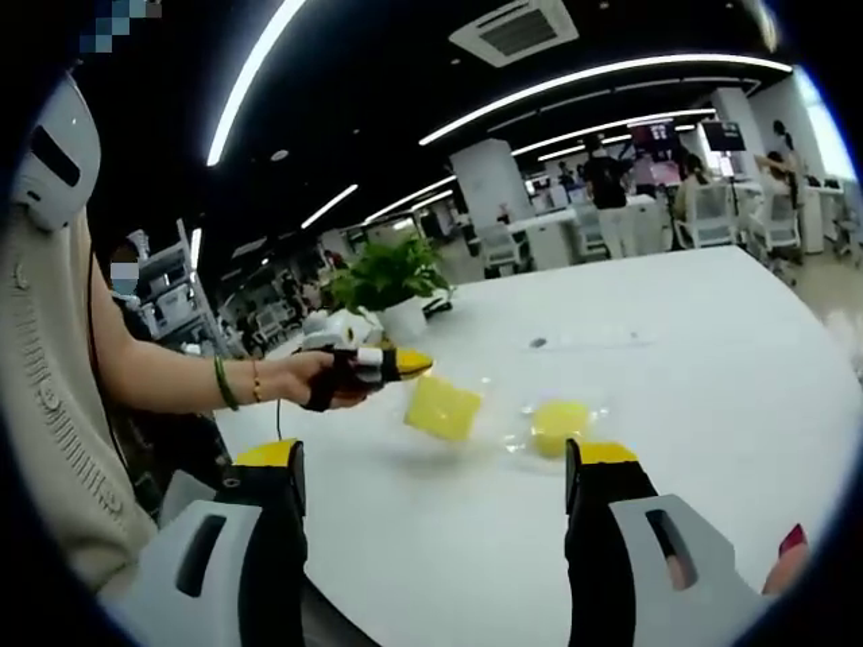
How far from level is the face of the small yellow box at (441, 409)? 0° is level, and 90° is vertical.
69 deg

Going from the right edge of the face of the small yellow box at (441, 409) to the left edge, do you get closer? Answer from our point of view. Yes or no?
Yes

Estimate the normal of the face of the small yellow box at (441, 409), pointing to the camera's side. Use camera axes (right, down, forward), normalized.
x=0.16, y=-0.15, z=-0.98

